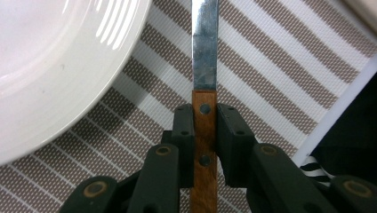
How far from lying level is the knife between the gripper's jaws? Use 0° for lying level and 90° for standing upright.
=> 2°.
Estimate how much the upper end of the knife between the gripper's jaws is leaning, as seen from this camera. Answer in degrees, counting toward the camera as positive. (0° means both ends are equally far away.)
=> 0
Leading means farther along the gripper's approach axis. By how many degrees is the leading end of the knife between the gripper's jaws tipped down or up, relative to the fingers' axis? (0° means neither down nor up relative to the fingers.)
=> Up by 73°.
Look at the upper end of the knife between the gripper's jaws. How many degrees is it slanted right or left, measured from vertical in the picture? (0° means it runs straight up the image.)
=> 0°.
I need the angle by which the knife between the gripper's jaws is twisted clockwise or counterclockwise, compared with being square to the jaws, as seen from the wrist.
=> 0°.
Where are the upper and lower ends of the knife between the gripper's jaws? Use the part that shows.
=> (203,0) and (204,212)
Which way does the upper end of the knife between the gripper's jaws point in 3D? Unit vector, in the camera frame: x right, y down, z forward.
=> [0.00, -1.00, 0.00]
